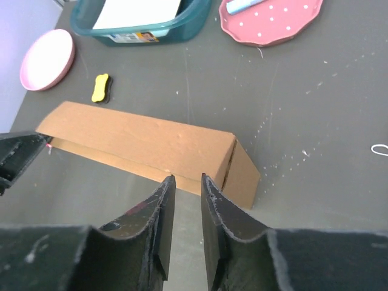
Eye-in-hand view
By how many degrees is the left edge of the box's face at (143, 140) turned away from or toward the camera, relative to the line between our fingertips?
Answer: 15° away
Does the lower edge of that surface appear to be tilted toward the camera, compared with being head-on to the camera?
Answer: Yes
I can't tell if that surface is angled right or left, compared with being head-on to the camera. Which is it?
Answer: Left
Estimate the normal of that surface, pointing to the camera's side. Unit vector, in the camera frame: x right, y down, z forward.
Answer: x=-0.25, y=-0.53, z=-0.81
